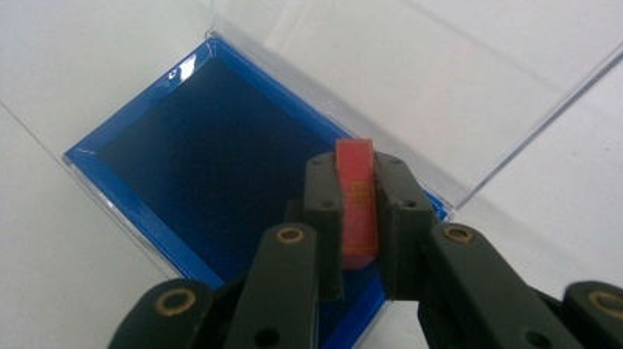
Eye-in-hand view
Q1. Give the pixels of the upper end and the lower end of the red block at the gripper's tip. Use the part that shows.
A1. (x=353, y=139) and (x=363, y=268)

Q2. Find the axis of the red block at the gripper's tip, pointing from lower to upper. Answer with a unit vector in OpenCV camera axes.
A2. (-0.01, -0.90, 0.44)

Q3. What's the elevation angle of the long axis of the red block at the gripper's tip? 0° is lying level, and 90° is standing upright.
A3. 6 deg

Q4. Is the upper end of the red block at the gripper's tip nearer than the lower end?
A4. No

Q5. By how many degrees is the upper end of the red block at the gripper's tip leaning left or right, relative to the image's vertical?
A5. Left by 5 deg

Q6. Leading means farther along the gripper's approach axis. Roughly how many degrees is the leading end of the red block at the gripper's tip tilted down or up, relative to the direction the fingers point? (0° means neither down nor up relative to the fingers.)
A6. Up by 44 deg

